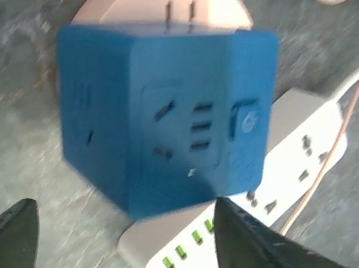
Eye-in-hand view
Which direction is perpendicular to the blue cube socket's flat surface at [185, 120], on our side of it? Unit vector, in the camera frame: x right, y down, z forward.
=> (0.56, 0.26, -0.79)
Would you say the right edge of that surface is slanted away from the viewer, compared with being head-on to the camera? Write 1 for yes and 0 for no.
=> 1
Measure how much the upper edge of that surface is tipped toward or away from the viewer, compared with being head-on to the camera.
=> 17° toward the viewer
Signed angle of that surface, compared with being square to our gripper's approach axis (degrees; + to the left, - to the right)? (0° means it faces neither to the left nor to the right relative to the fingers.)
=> -31
